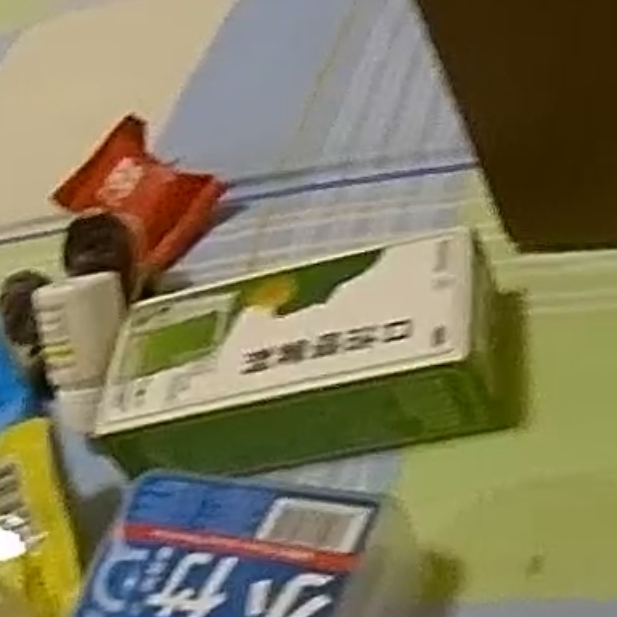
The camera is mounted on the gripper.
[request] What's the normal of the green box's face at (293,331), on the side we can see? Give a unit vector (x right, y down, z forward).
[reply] [-0.37, -0.68, -0.63]
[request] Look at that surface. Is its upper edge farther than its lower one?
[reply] Yes
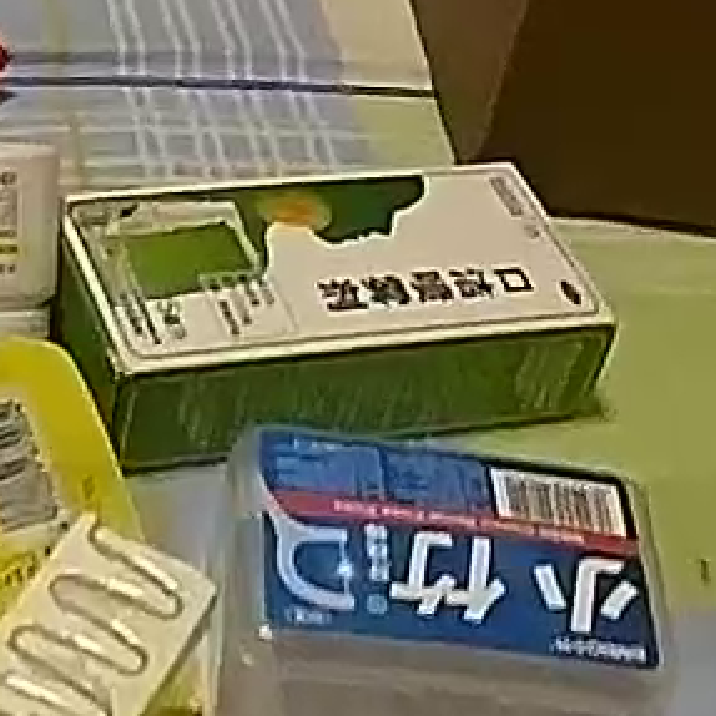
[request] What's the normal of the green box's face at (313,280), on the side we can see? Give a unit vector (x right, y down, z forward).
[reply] [0.23, -0.71, -0.67]
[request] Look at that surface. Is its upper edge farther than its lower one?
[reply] Yes
